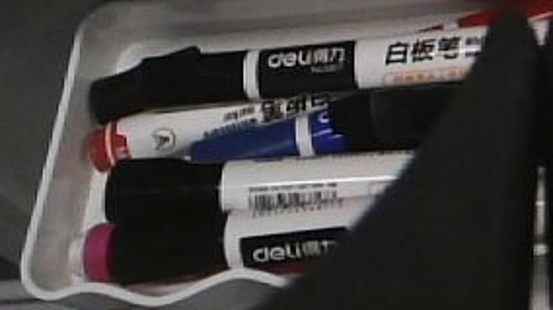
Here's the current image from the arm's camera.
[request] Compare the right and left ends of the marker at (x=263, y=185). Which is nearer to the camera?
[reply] Right.
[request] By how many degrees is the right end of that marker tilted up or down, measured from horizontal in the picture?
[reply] 3 degrees up.
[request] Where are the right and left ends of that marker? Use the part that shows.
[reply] (x=409, y=176) and (x=104, y=193)
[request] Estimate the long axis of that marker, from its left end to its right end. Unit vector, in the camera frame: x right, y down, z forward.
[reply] [0.96, 0.00, -0.27]
